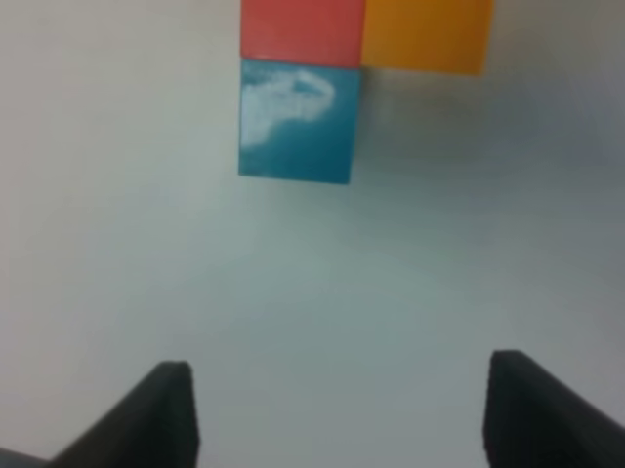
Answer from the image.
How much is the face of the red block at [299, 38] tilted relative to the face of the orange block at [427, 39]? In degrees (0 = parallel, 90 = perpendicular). 5 deg
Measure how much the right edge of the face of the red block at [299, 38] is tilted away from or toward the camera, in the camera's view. Toward by 2 deg
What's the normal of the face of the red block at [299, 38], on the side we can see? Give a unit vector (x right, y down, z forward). [-0.02, 0.26, -0.97]
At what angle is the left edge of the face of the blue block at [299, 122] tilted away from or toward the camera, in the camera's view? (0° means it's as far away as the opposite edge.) Away by 4 deg
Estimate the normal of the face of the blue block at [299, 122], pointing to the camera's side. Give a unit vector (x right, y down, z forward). [-0.05, 0.31, -0.95]
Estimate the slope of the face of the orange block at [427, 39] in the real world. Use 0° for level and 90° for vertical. 0 deg
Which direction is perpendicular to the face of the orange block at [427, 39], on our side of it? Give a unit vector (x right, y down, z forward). [-0.07, 0.32, -0.95]
